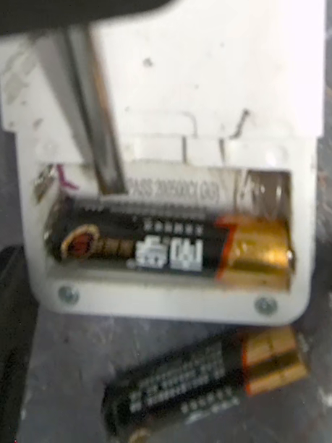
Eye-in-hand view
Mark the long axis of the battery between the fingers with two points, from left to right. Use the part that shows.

(49, 226) and (293, 261)

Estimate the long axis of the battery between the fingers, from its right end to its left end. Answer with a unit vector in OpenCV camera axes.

[-0.99, -0.13, 0.10]

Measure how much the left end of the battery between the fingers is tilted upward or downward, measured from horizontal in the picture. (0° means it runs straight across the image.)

upward by 8°

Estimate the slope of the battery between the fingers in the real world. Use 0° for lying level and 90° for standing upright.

2°

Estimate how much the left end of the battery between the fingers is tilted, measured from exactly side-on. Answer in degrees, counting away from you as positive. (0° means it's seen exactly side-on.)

5

